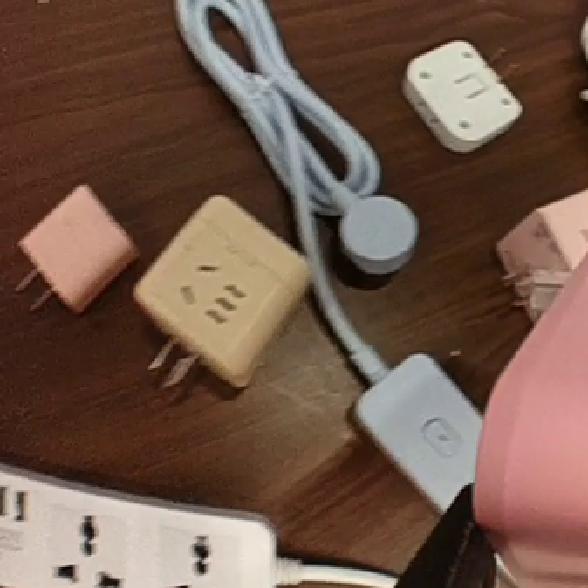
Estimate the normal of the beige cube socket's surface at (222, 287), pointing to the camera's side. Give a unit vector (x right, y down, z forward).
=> x=0.08, y=-0.26, z=-0.96
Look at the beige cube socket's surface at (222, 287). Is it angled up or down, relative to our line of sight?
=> Up.
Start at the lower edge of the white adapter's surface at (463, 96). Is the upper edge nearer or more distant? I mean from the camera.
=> More distant.
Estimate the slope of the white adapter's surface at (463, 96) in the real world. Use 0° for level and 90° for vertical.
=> 1°.
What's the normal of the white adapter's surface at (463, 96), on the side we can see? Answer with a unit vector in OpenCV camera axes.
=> x=0.06, y=-0.25, z=-0.97
